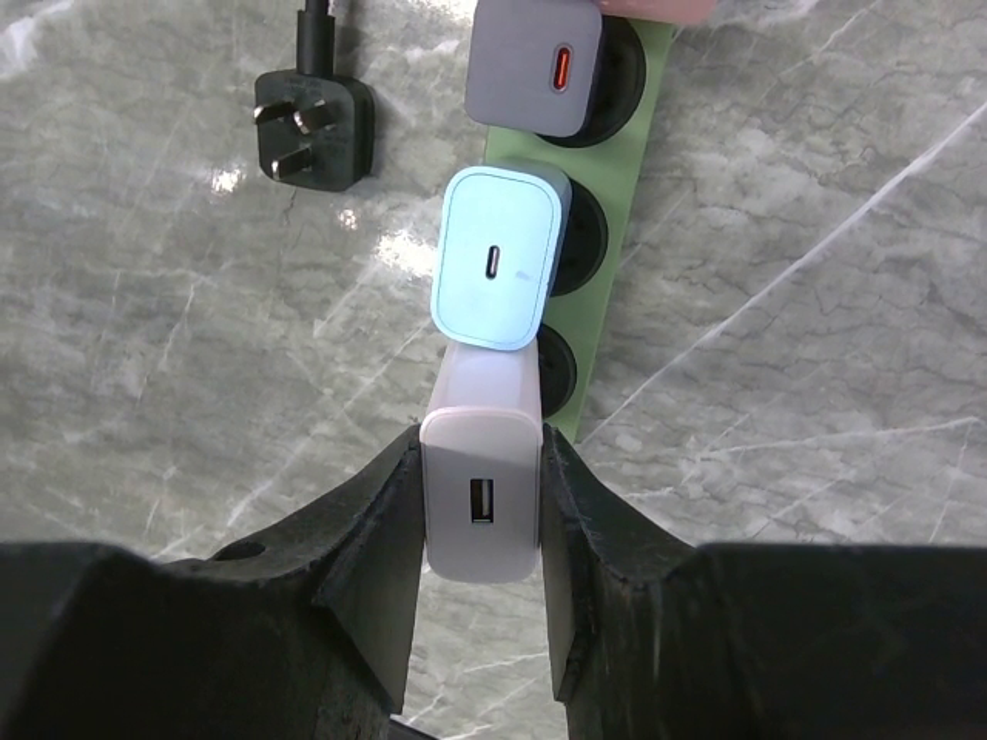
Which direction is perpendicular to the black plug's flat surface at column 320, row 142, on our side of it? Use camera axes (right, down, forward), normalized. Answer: (-0.16, 0.48, -0.86)
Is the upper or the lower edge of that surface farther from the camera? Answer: The lower edge.
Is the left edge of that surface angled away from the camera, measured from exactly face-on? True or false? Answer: True.
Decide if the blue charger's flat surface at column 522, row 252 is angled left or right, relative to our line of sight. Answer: Left.
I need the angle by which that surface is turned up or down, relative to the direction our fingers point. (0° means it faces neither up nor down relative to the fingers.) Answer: 29 degrees up.
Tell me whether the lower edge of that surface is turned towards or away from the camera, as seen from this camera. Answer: Away from the camera.
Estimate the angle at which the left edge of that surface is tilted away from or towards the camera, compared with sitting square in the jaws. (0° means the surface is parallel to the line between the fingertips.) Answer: 10 degrees away from the camera.
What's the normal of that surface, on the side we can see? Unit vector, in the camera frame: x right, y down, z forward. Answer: (-0.20, 0.36, -0.91)
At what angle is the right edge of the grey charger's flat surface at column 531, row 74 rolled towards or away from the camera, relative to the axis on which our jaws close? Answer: 9 degrees towards the camera.
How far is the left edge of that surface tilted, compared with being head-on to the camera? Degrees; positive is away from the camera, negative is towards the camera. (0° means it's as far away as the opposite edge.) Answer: 8
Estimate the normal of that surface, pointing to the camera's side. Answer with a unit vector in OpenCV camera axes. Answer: (-0.19, 0.40, -0.90)
